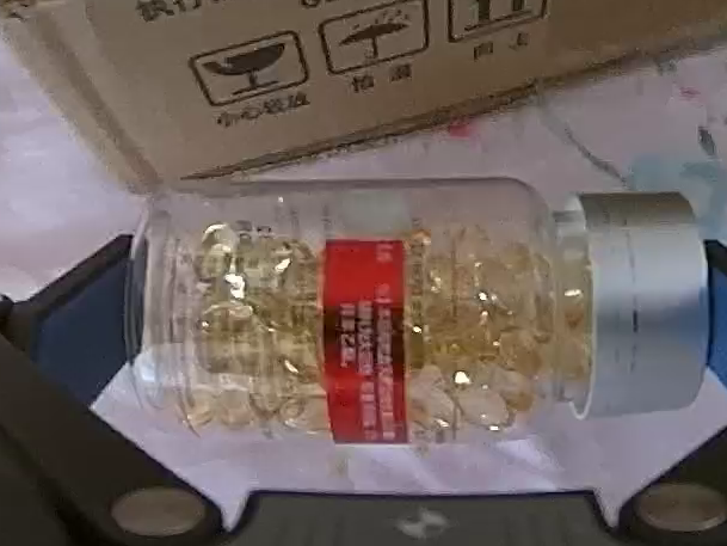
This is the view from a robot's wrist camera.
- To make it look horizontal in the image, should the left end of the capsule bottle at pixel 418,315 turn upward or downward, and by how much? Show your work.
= Ends: left 127,317; right 708,292
Result: turn it 2° upward
